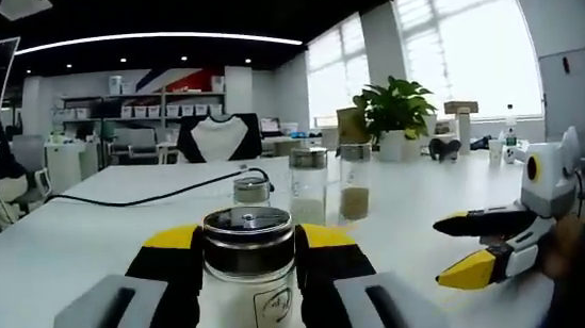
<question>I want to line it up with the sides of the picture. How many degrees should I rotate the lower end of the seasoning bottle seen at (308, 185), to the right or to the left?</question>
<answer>0 deg</answer>
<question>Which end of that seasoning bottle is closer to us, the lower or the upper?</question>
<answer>the upper end</answer>
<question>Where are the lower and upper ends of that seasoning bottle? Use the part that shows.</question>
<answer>(308, 224) and (308, 147)</answer>
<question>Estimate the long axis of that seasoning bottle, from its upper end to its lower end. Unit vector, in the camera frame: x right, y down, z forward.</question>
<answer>x=0.03, y=0.98, z=0.18</answer>
